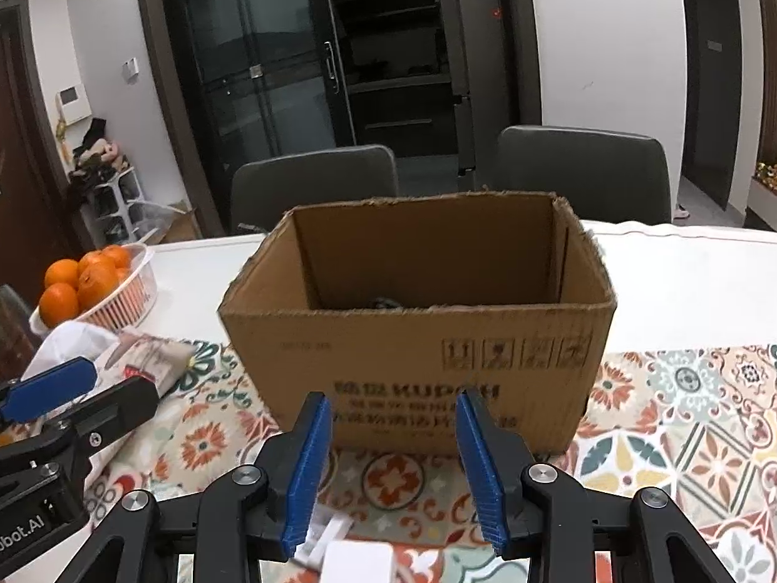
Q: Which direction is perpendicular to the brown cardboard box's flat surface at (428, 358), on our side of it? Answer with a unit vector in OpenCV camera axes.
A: (-0.16, 0.61, -0.78)
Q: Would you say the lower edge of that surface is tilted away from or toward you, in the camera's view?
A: Away
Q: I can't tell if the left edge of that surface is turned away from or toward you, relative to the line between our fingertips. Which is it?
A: Away
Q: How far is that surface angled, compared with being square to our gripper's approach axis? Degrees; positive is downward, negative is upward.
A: 25
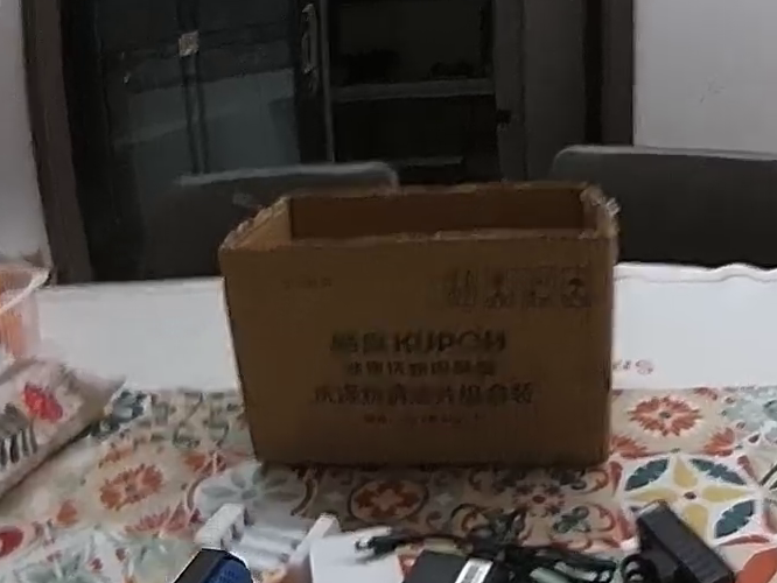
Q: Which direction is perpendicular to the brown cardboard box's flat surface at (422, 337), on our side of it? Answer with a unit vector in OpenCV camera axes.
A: (-0.19, 0.34, -0.92)
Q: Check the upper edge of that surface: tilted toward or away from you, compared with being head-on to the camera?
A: Toward
